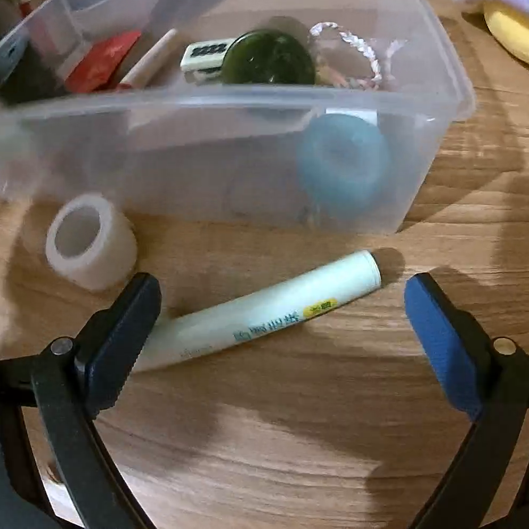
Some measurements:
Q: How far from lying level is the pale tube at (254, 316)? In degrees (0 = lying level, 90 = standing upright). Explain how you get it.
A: Ends: right (377, 265); left (127, 354)
Axis, left to right (right, down, forward): [0.93, -0.36, -0.01]
Up: [-0.15, -0.37, -0.92]
Result: 0°.
